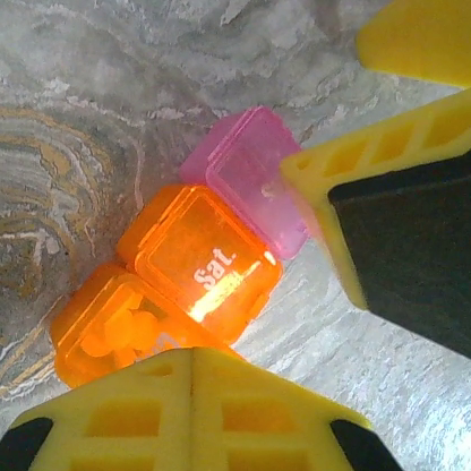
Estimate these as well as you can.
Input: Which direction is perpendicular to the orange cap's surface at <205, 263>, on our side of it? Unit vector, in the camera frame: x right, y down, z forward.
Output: (0.46, 0.08, -0.89)
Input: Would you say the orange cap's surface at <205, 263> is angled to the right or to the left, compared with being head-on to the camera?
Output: right
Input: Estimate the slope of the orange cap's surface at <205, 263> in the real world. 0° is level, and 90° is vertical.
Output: 5 degrees
